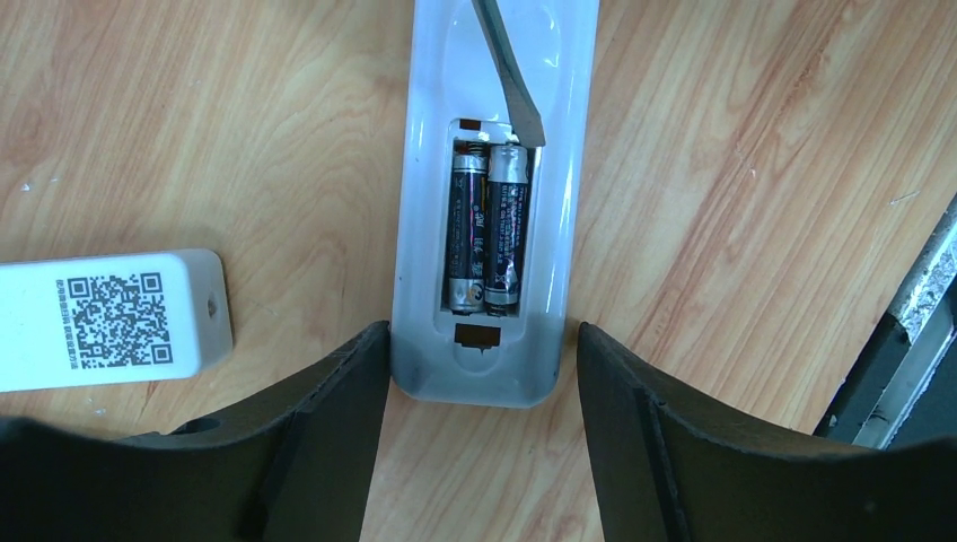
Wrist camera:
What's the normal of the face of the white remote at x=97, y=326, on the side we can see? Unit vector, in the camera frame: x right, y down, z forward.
x=-0.01, y=0.11, z=-0.99

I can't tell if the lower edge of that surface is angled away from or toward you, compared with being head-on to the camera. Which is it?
away

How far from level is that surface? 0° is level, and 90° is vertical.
0 deg

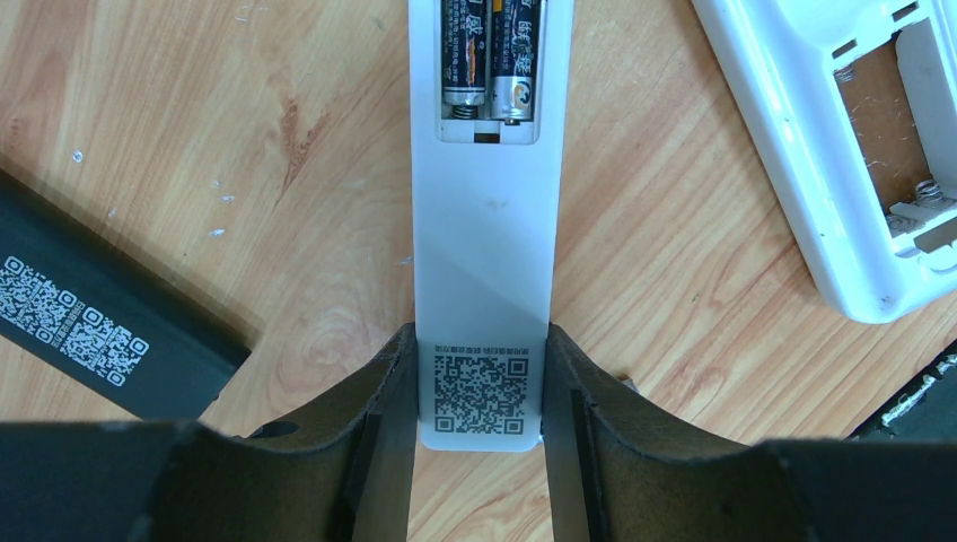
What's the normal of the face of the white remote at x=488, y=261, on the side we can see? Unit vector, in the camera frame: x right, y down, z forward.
x=-0.03, y=0.33, z=-0.94

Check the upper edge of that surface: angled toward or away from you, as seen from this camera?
toward

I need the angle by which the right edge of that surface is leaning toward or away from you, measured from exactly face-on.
toward by 1 deg

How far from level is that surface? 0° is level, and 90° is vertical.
1 deg

